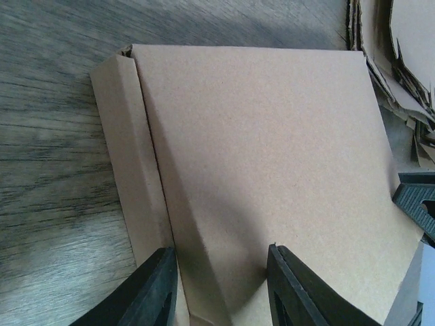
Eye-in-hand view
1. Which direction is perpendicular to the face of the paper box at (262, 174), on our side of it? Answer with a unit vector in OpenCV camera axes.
x=0.60, y=-0.20, z=-0.78
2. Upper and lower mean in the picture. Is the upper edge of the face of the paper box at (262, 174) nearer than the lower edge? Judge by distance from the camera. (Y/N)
N
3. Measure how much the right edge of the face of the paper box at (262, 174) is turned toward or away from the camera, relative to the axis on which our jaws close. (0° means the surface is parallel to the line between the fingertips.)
38° away
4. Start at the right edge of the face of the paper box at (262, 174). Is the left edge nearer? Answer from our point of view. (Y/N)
Y
